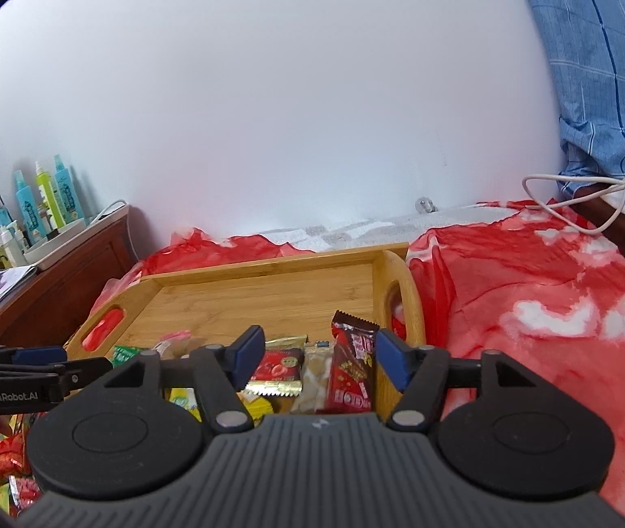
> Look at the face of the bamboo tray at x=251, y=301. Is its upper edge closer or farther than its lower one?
farther
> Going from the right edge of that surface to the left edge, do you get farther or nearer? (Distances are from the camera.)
farther
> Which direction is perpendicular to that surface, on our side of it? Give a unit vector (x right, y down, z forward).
[-0.22, -0.86, -0.46]
